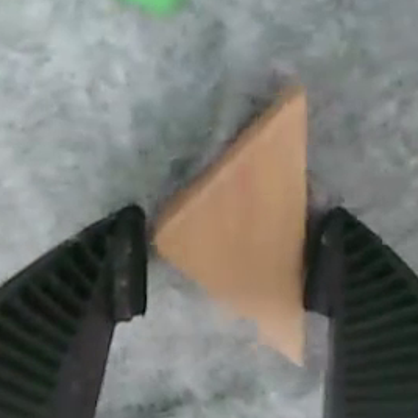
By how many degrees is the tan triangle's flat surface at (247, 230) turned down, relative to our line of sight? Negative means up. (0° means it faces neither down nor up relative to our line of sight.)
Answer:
28
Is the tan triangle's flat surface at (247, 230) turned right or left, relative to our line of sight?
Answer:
Right
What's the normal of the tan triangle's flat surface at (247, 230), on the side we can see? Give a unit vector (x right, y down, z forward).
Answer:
[0.11, 0.43, -0.90]
